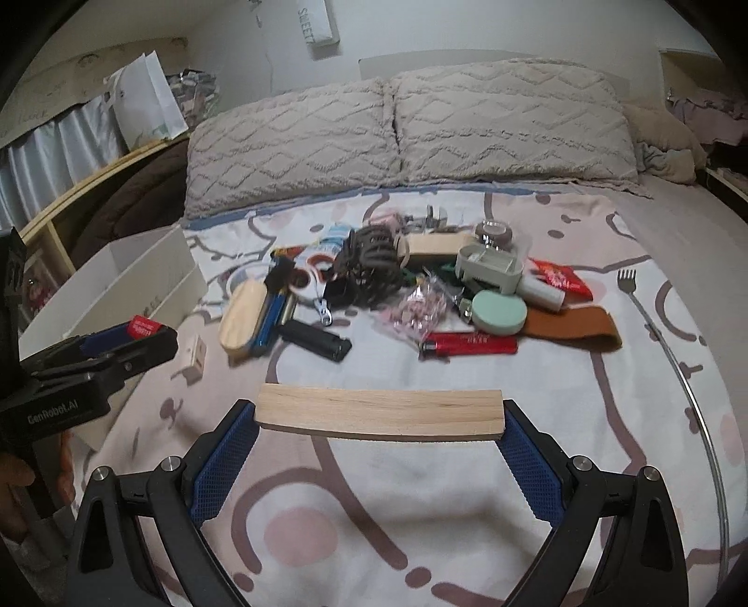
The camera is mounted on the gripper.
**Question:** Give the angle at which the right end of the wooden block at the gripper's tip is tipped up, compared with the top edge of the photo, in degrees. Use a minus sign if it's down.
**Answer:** -3

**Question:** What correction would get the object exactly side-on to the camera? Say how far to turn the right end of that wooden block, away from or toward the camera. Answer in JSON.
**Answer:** {"turn": "away", "degrees": 6}

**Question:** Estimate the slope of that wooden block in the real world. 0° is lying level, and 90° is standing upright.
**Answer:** 7 degrees

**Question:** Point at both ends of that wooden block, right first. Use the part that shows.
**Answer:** column 504, row 417 and column 255, row 403

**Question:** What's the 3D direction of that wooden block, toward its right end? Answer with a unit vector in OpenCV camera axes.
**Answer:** x=0.99, y=0.02, z=-0.12

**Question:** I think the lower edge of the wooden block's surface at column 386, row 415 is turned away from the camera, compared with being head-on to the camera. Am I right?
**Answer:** no

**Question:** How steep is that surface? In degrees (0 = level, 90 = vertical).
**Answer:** 12 degrees

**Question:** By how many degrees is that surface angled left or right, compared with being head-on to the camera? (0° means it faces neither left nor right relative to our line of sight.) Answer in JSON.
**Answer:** {"direction": "left", "degrees": 3}

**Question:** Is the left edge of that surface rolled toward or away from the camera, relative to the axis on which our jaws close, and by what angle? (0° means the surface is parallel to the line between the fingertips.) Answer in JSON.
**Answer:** {"direction": "away", "degrees": 4}

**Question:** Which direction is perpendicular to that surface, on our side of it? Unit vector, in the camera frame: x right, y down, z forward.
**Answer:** x=-0.08, y=-0.65, z=-0.75

